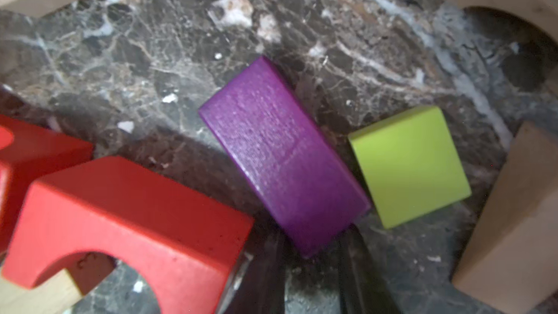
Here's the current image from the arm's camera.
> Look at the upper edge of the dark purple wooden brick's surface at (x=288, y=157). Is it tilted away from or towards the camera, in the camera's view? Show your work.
Normal (right, down, forward): [-0.14, 0.23, -0.96]
Result: towards
